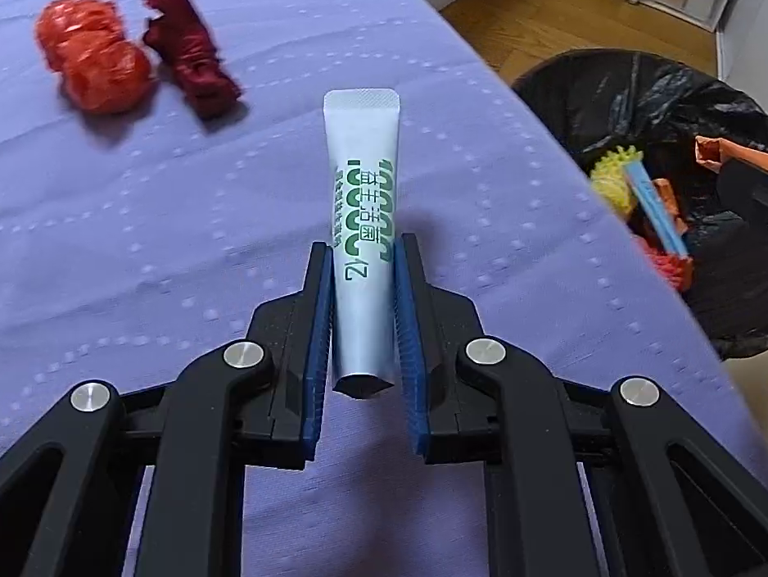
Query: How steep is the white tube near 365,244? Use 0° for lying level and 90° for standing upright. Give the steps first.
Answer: Ends: upper 362,89; lower 367,397
Axis, lower to upper (right, down, forward): [-0.03, -0.93, 0.38]
Up: [0.04, -0.46, -0.89]
Result: 5 degrees
